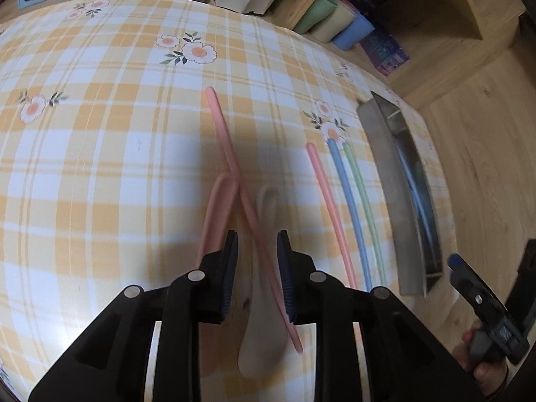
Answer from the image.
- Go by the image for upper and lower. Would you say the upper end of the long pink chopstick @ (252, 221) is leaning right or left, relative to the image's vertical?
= Left.
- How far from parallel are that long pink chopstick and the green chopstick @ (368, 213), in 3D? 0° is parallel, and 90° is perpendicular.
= 6 degrees.
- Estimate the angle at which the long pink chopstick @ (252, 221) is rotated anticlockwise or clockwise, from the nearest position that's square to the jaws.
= Anticlockwise by 21 degrees.
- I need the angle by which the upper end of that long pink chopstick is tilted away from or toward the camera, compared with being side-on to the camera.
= Away from the camera by 3 degrees.
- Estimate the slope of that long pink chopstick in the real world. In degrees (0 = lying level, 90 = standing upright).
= 0 degrees.
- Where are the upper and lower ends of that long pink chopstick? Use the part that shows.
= (209, 86) and (299, 353)
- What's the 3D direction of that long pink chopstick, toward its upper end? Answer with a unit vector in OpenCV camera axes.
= (-0.33, -0.94, 0.10)
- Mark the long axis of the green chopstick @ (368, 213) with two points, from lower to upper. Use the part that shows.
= (384, 286) and (345, 141)
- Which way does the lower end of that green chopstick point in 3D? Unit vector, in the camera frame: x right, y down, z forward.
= (0.24, 0.96, -0.15)
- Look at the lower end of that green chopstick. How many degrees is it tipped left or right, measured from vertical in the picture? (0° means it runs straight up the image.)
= Right by 15 degrees.
